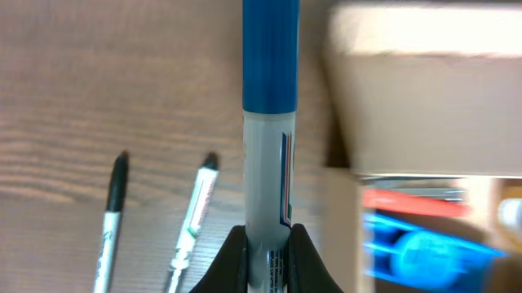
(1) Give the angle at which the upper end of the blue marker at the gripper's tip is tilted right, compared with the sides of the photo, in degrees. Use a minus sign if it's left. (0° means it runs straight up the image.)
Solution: 2
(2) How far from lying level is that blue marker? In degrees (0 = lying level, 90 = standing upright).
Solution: 12°
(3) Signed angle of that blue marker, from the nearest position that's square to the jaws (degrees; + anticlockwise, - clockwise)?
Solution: -1
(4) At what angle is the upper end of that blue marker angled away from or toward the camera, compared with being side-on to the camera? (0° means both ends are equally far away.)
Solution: 16° toward
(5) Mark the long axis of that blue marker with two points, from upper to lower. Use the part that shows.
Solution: (273,0) and (265,292)
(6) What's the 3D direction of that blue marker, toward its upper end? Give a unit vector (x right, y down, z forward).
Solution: [0.02, -0.98, -0.21]
